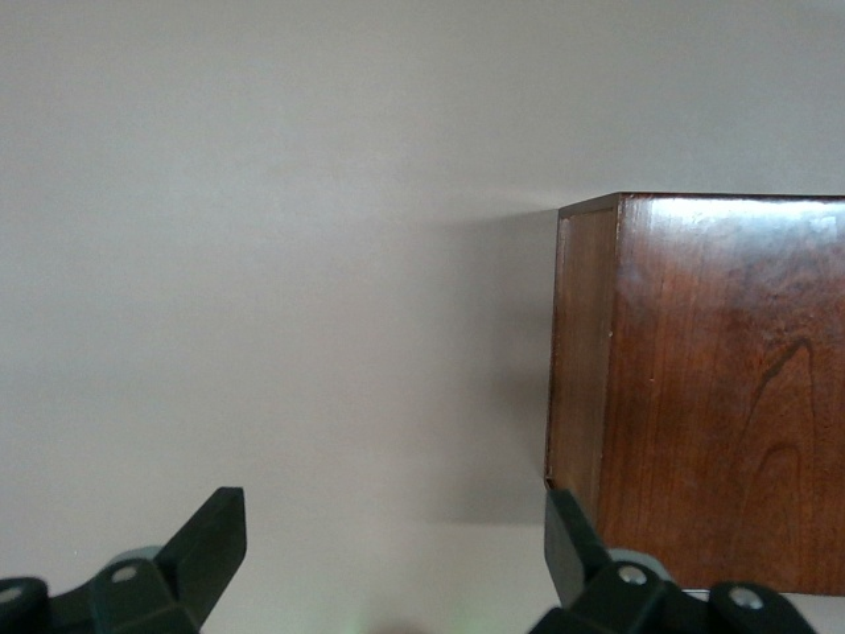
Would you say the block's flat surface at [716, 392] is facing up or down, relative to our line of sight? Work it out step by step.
Normal (right, down, forward): (-0.03, 0.14, -0.99)
Result: down
